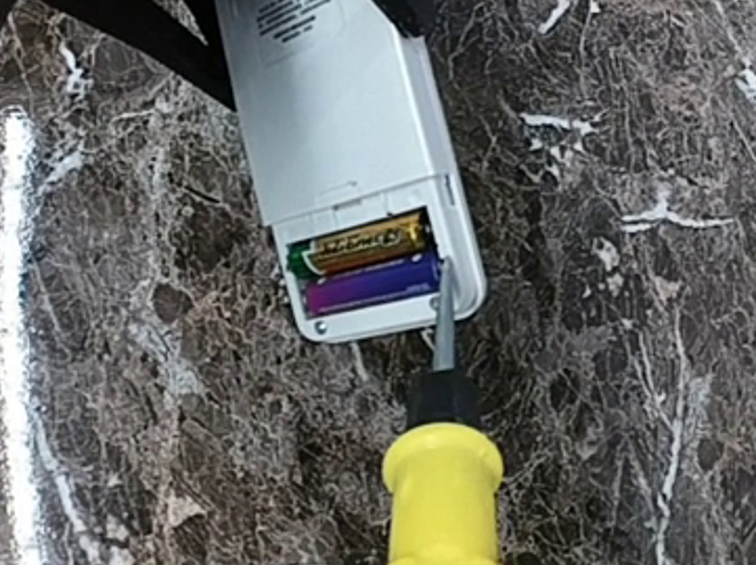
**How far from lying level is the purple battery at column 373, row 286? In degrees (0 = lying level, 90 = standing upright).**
42°

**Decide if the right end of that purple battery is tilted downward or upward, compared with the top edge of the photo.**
up

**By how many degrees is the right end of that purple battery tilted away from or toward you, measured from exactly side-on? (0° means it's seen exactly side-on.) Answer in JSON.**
{"direction": "toward", "degrees": 31}

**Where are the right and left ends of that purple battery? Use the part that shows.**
column 441, row 271 and column 305, row 301

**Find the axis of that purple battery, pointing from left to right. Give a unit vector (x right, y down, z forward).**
[0.84, -0.19, -0.50]

